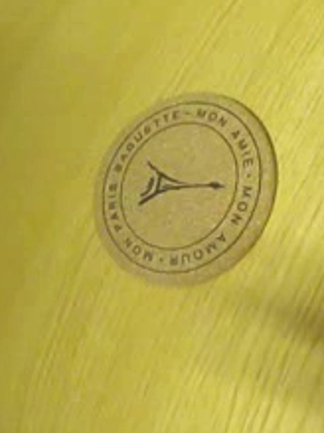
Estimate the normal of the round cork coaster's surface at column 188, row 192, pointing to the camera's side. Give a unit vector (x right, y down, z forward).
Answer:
x=-0.56, y=-0.28, z=-0.78
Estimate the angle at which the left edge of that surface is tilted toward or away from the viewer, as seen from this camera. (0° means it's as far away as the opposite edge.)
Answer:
34° away.
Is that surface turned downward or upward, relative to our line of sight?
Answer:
Up.
